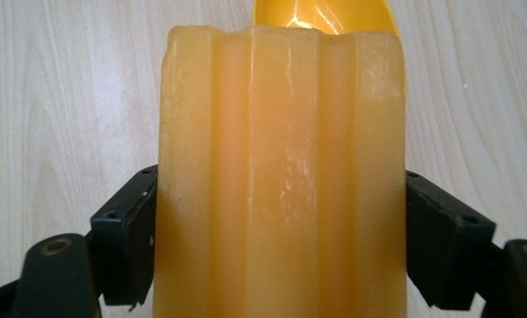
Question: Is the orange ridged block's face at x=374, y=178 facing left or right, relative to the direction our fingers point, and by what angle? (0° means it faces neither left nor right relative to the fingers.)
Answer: left by 1°

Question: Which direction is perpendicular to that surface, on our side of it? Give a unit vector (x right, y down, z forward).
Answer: [0.06, -0.03, -1.00]

